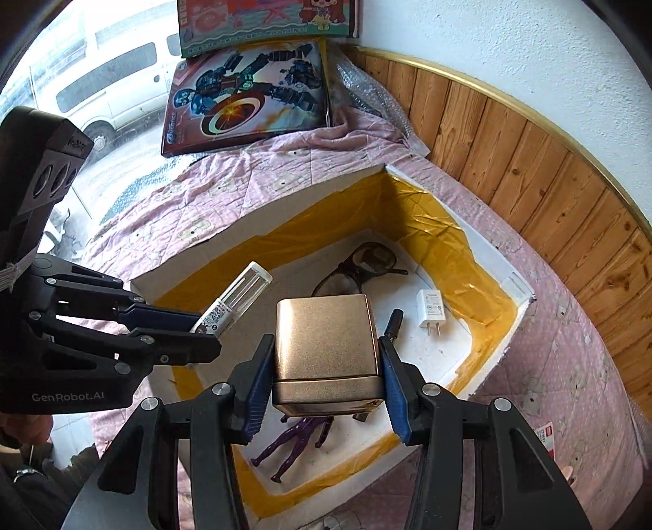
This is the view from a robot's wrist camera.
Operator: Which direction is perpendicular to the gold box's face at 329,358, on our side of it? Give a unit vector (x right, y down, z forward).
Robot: x=-0.08, y=-0.65, z=-0.76
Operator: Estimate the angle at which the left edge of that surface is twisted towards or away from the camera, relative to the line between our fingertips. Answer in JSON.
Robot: {"direction": "away", "degrees": 5}
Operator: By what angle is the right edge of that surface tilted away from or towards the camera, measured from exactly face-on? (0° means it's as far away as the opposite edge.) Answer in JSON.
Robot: {"direction": "towards", "degrees": 4}
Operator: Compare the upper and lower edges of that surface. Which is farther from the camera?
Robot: upper
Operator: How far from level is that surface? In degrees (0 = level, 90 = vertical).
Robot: 8°
